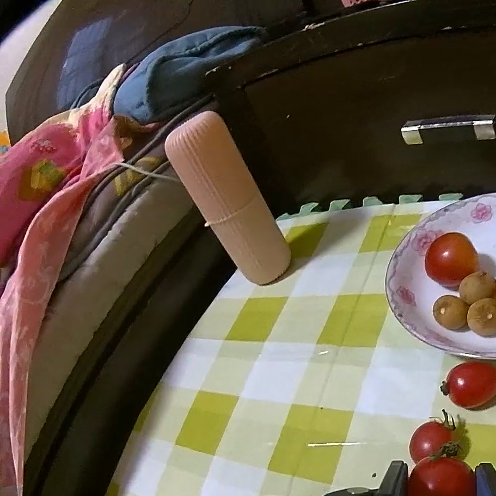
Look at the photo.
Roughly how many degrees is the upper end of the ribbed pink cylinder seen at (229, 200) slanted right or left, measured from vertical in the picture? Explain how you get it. Ends: upper (185, 120); lower (277, 280)
Result: left by 30°
